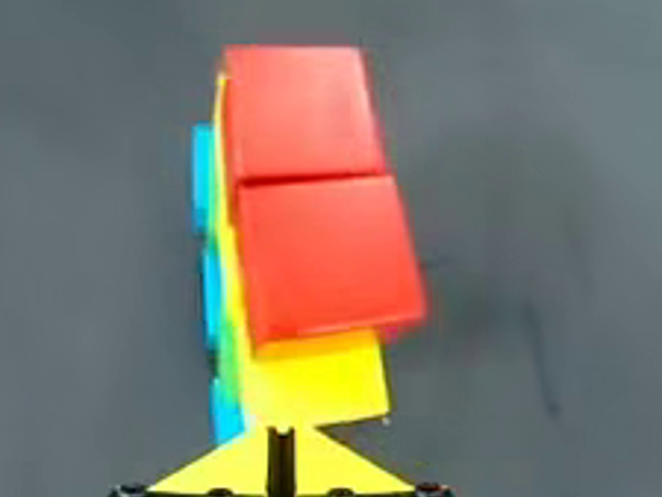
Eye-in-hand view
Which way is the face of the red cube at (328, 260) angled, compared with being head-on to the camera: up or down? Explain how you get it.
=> Normal (right, down, forward): x=0.21, y=-0.22, z=-0.95
Result: up
